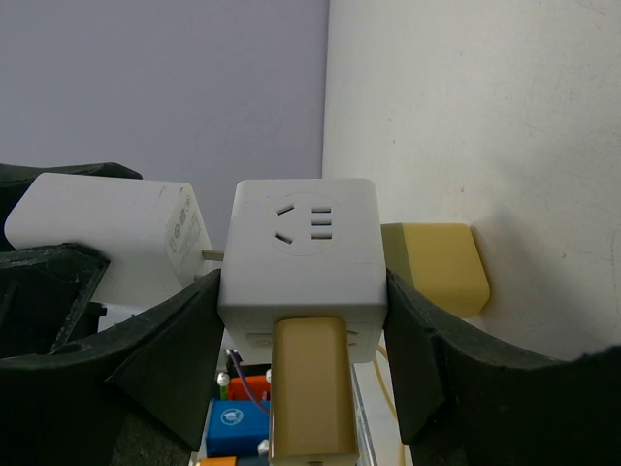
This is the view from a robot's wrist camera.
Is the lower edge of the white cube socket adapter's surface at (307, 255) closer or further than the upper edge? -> closer
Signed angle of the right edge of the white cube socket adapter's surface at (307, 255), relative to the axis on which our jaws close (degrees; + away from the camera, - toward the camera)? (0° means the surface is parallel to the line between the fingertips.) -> 2
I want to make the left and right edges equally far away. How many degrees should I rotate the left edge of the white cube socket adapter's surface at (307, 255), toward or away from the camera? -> 0 degrees
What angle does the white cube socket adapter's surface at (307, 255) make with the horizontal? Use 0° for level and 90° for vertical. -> 86 degrees
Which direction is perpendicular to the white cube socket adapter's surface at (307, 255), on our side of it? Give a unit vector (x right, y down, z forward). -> (0.00, -0.59, -0.81)
